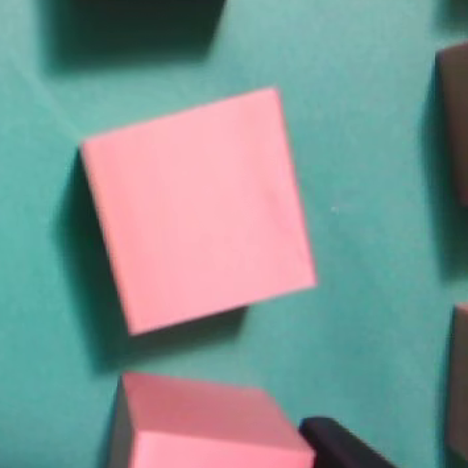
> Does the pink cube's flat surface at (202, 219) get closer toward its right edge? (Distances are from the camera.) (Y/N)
N
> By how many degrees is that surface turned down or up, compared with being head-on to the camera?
Down by 6 degrees.
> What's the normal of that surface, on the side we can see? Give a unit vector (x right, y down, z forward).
x=0.20, y=0.13, z=-0.97
